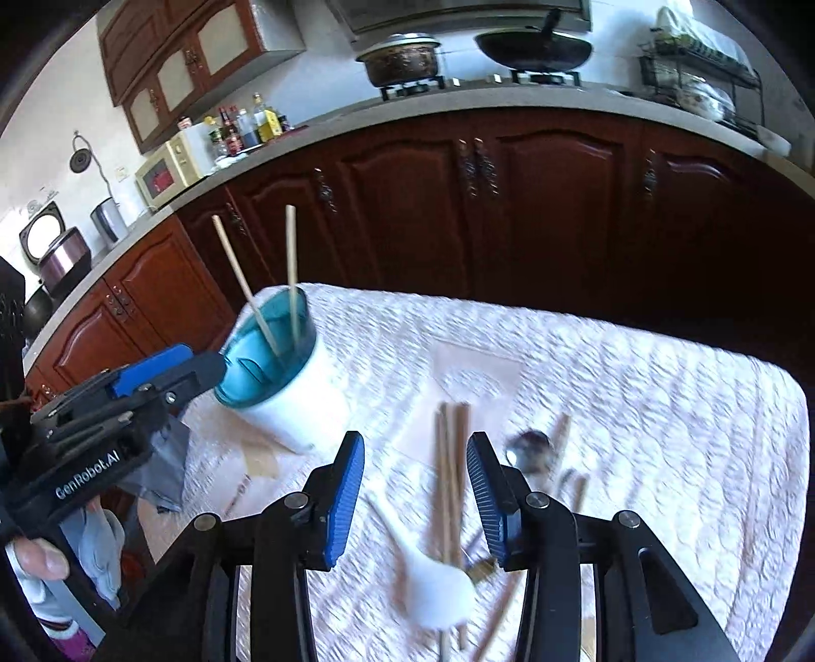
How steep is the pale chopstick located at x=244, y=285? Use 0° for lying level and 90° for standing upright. 67°
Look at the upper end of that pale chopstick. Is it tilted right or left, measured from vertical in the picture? Left
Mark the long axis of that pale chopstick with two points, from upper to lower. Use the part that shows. x=214, y=214 and x=278, y=355
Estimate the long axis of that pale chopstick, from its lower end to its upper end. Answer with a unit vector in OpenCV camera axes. (-0.33, -0.88, -0.34)
